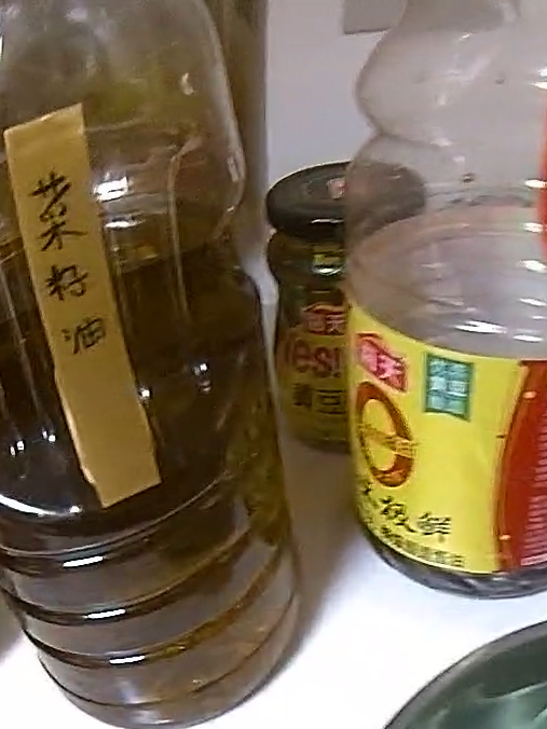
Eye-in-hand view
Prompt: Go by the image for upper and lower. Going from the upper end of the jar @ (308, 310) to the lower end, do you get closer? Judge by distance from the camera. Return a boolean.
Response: False

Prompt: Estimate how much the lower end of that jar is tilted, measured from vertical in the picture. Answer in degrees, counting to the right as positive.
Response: 2

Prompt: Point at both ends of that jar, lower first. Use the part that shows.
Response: (318, 456) and (306, 165)

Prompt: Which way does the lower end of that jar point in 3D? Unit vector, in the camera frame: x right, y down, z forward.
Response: x=0.11, y=0.88, z=0.47

